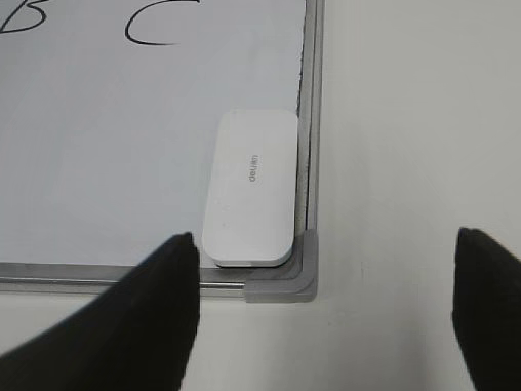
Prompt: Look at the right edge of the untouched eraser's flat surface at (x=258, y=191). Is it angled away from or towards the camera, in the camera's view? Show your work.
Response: Normal (right, down, forward): (-0.11, -0.61, -0.78)
Result: towards

